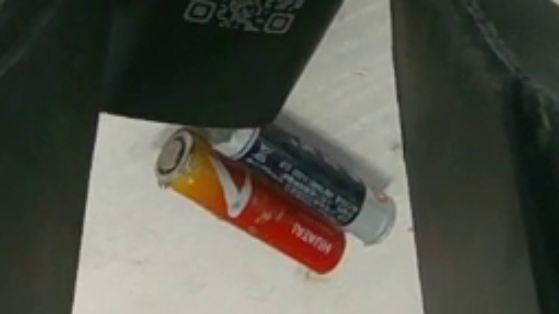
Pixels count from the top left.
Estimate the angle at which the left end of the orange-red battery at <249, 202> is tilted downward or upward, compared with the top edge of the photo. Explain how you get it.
Ends: left <161, 149>; right <340, 257>
Result: Up by 31°.
